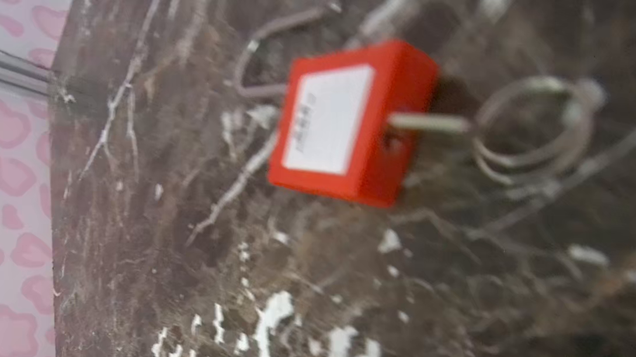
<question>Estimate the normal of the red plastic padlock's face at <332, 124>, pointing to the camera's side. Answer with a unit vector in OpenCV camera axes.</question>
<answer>x=-0.71, y=-0.22, z=-0.67</answer>
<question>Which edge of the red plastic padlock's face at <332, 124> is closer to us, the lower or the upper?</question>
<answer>The lower edge.</answer>
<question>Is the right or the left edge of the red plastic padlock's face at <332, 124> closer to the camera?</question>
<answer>The right edge.</answer>
